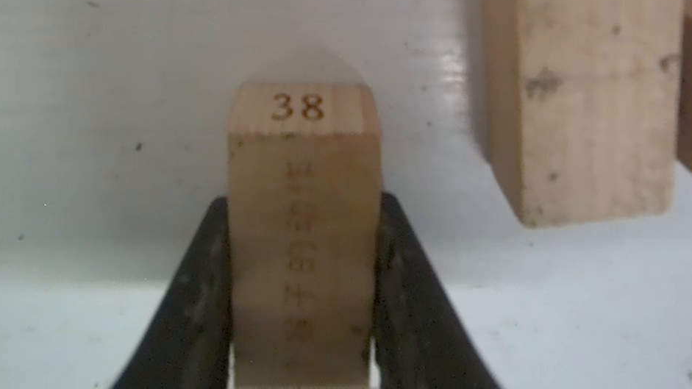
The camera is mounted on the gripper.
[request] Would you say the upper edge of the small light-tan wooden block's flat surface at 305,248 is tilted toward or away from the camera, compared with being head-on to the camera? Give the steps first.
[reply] Normal (right, down, forward): x=0.10, y=0.58, z=-0.81
Result: Toward
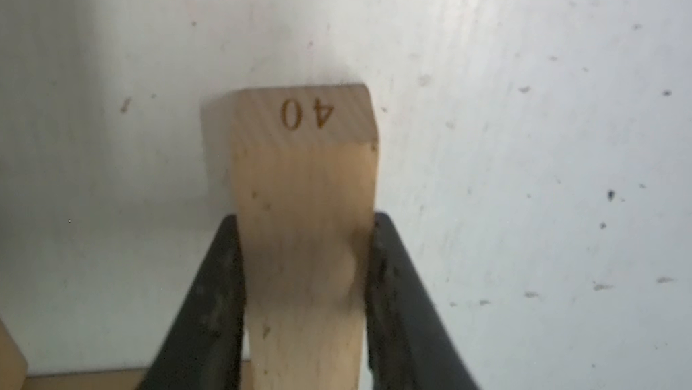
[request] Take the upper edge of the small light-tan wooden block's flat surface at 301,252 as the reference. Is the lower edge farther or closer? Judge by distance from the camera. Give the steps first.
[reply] Normal (right, down, forward): x=0.06, y=0.74, z=-0.67
Result: Farther
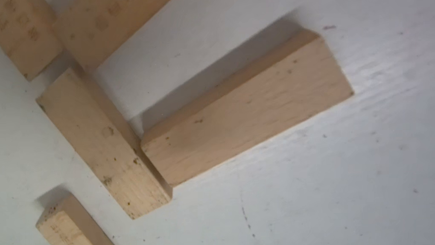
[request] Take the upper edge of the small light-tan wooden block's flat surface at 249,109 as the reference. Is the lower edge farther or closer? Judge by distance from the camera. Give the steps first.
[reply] Normal (right, down, forward): x=0.07, y=0.40, z=-0.91
Result: Farther
